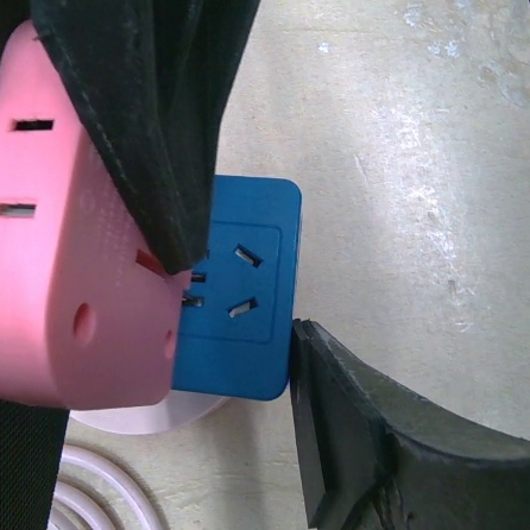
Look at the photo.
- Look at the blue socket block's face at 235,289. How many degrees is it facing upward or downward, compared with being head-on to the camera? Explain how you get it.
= Normal (right, down, forward): x=0.01, y=-0.14, z=-0.99
Result: 5° up
